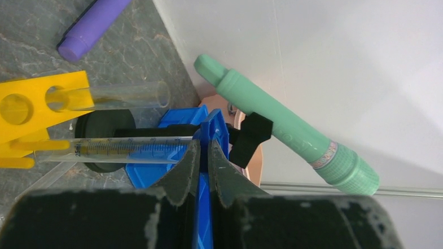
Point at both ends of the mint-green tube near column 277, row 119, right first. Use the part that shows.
column 373, row 193 and column 197, row 57

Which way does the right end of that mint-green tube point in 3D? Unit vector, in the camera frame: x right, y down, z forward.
[0.79, 0.61, 0.06]

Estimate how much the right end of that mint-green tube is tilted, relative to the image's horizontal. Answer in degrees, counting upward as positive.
-38

